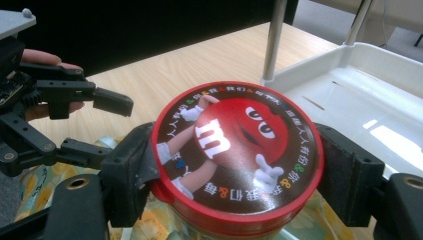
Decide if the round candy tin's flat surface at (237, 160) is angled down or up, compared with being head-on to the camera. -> Up
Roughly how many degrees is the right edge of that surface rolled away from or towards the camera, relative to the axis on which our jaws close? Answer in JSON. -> {"direction": "away", "degrees": 2}
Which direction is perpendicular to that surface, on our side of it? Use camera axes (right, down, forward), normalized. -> x=0.04, y=-0.64, z=-0.77
